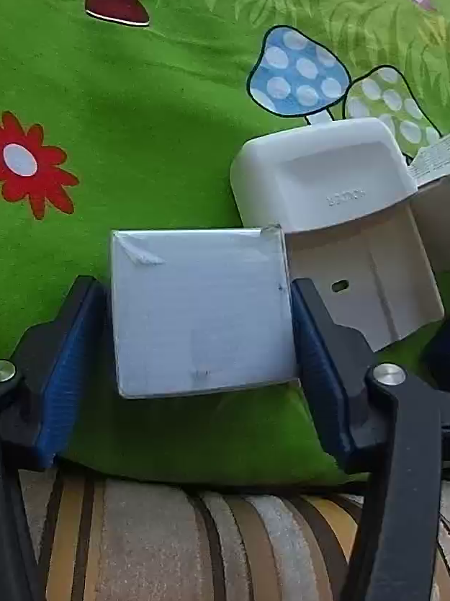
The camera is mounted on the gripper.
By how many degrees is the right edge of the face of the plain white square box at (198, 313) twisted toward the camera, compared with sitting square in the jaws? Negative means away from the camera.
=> -9
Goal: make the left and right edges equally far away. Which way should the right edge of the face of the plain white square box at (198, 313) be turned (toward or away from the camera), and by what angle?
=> Turn it 11° toward the camera.
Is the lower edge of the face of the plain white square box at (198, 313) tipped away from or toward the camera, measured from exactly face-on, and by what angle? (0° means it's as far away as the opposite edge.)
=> 3° toward the camera.
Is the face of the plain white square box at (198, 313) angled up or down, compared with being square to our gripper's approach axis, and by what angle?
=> 37° up.
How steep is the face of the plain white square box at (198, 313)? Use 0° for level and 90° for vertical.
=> 5°.
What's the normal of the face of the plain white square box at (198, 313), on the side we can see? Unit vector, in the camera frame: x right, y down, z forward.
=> x=0.24, y=-0.09, z=-0.97
